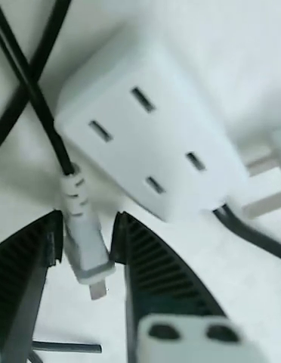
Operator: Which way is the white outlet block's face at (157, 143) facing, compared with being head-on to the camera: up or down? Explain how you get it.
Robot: Normal (right, down, forward): x=0.03, y=0.70, z=-0.71
Result: down
